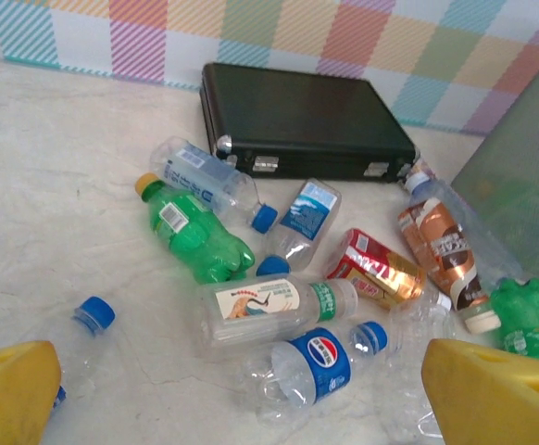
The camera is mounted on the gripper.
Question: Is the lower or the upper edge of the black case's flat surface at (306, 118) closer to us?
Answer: the lower edge

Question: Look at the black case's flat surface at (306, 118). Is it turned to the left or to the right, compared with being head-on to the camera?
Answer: to the right

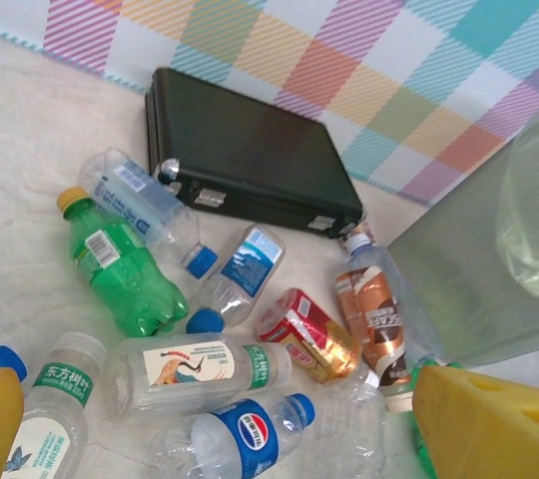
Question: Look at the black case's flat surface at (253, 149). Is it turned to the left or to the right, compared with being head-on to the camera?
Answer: to the right

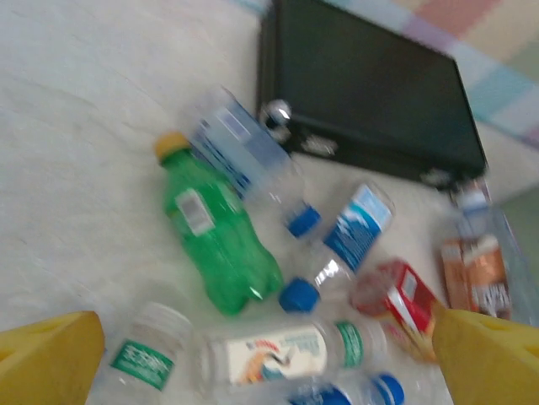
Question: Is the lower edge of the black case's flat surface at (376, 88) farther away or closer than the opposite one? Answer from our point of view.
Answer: closer

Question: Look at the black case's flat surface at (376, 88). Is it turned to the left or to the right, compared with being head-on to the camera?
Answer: to the right

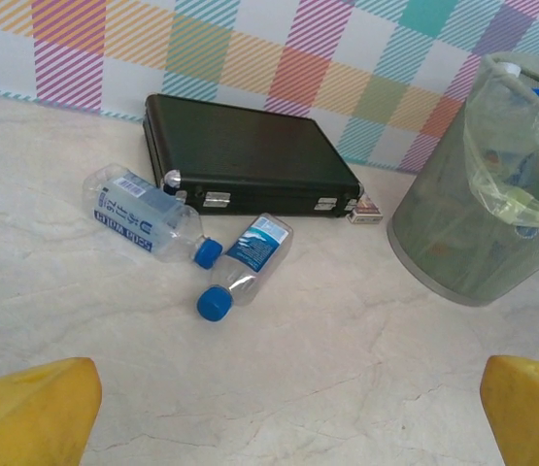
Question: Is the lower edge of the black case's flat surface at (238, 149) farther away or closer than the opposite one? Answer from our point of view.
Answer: closer

